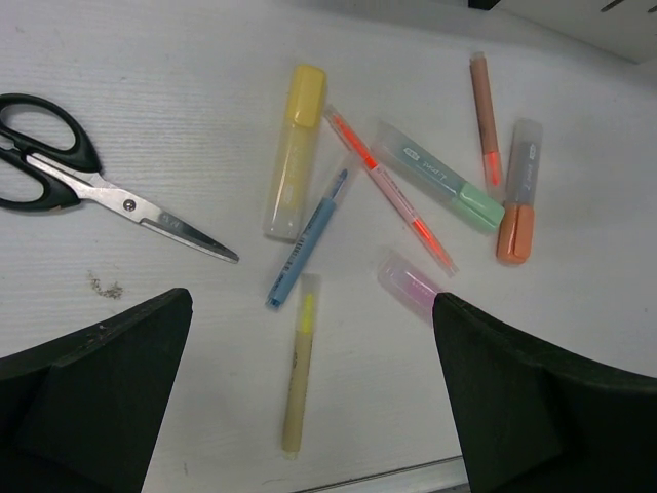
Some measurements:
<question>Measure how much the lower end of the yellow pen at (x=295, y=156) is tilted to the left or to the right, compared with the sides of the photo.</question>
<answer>to the left by 12°</answer>
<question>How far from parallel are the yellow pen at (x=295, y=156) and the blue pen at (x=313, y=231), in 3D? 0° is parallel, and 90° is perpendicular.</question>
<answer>22°</answer>
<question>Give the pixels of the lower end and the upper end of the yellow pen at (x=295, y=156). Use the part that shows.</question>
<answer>(x=278, y=238) and (x=314, y=66)</answer>
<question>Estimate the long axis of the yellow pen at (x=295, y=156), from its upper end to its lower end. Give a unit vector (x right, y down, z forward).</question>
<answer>[-0.20, 0.98, -0.04]</answer>
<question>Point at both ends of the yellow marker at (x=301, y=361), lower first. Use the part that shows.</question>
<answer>(x=289, y=458) and (x=312, y=274)</answer>
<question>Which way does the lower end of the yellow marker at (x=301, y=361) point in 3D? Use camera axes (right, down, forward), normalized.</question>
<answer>[-0.12, 0.98, -0.14]</answer>
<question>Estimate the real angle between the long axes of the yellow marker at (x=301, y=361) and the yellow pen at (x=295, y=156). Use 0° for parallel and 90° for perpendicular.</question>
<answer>7°</answer>
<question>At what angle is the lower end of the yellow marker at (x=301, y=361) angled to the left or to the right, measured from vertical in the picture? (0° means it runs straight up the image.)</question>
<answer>to the left by 7°</answer>
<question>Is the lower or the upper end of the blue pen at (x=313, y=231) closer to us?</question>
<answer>the lower end</answer>
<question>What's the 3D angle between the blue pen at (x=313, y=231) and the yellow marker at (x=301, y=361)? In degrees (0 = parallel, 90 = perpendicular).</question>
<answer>23°</answer>
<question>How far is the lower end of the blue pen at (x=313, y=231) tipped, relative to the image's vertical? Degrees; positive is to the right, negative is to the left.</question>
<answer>-29</answer>
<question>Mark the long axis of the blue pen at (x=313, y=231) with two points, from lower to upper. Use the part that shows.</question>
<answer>(x=271, y=307) and (x=357, y=154)</answer>
